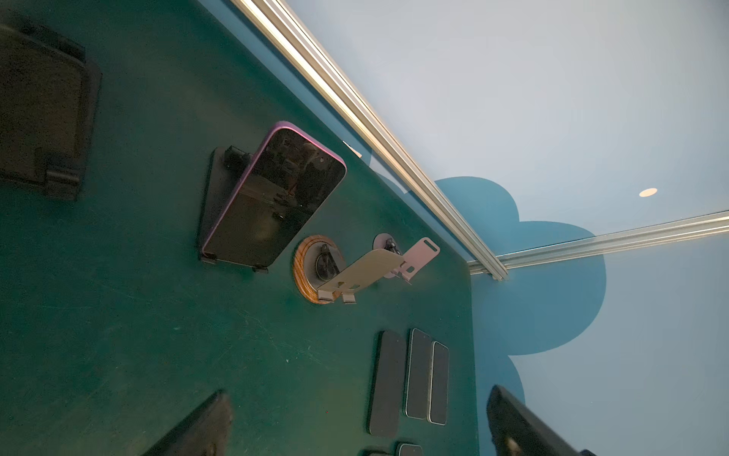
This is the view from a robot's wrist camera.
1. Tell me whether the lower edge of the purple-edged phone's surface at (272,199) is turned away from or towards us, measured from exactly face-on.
Away.
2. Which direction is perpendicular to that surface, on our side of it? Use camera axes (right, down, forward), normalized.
(0.31, 0.72, -0.62)
